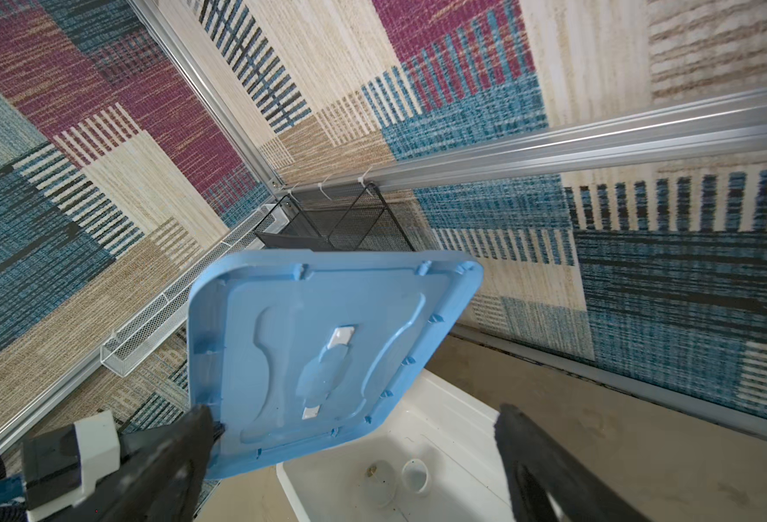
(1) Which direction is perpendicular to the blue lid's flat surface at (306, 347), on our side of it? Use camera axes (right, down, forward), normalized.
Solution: x=0.42, y=0.66, z=-0.63
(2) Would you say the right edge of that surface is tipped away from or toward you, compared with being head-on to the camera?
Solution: Away from me.
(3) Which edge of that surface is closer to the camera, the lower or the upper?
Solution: The upper edge.
